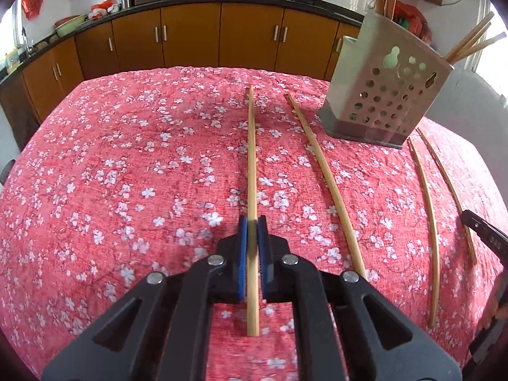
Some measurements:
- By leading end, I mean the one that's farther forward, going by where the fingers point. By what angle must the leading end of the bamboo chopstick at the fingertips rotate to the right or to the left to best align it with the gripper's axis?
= 0°.
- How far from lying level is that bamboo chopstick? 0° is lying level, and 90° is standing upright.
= 0°.
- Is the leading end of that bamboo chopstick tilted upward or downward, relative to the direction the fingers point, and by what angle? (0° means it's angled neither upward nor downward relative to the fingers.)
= 37° upward.
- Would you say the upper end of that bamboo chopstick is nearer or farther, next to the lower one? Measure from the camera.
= Farther.
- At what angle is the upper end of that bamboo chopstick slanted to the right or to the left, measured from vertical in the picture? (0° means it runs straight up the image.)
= 0°.
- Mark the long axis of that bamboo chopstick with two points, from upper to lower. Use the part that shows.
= (251, 85) and (253, 336)
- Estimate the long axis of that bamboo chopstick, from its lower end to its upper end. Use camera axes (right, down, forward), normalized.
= (-0.01, -0.84, 0.55)
